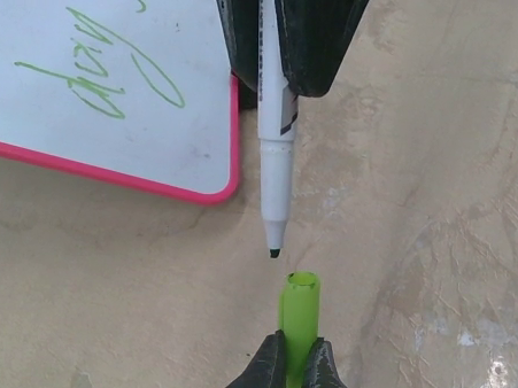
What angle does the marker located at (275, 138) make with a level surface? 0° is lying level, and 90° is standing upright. 52 degrees.
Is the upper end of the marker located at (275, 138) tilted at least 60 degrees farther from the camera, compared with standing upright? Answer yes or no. No.
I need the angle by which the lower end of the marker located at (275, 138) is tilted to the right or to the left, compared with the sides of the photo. 2 degrees to the right.
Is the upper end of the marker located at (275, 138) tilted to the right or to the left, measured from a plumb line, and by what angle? 12 degrees to the right.
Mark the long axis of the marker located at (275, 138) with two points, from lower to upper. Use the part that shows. (279, 257) and (269, 0)
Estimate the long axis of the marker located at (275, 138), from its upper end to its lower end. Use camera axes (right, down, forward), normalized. (0.04, 0.97, 0.23)
